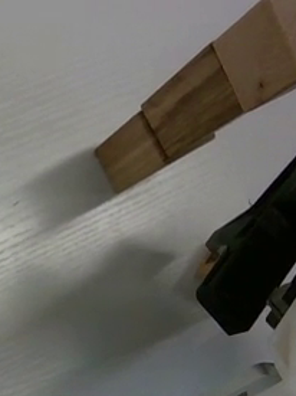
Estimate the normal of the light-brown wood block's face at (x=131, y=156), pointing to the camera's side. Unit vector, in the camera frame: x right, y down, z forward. x=-0.77, y=0.42, z=-0.48
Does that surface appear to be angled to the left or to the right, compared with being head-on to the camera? to the left
